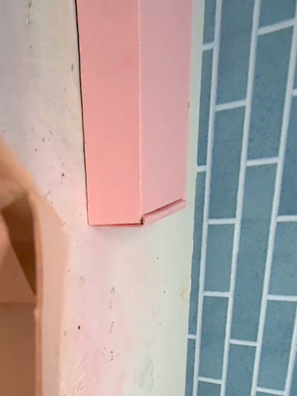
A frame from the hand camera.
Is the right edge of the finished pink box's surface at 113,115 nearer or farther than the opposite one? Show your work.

Normal (right, down, forward): x=-0.31, y=0.09, z=-0.95
Result: nearer

